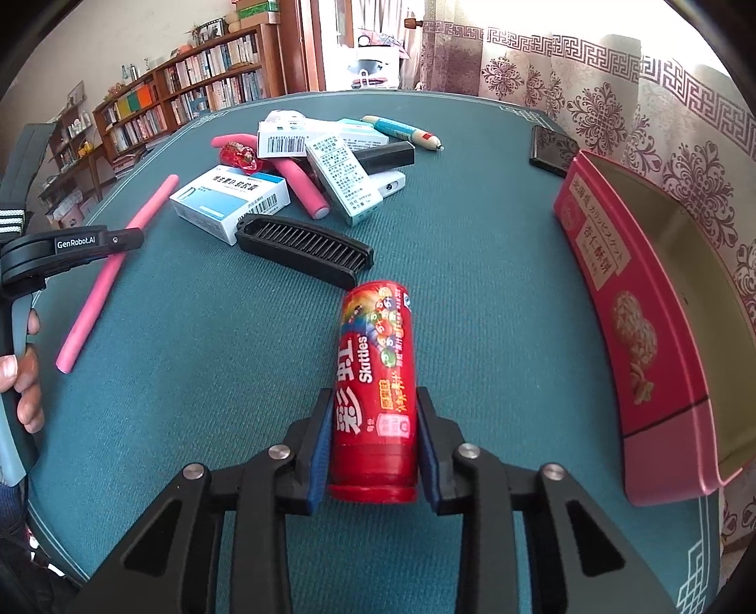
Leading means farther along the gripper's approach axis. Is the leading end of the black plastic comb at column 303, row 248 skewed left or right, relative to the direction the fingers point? left
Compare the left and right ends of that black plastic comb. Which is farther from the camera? left
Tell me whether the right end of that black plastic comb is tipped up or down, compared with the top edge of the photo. down
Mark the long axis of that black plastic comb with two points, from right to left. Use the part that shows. column 370, row 272 and column 236, row 226
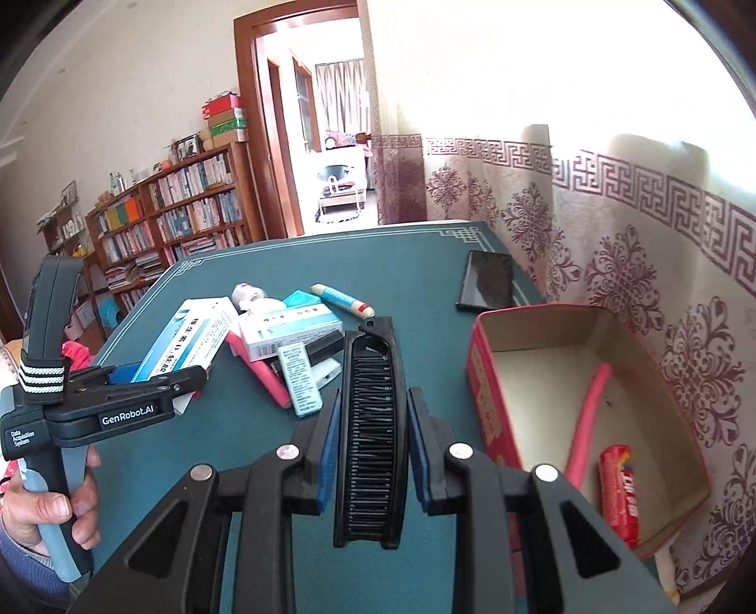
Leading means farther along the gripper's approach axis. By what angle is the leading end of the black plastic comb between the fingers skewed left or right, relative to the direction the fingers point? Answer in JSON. {"direction": "right", "degrees": 2}
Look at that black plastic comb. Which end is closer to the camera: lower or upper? lower
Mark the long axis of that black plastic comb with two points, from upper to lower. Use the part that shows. column 376, row 316 and column 369, row 549
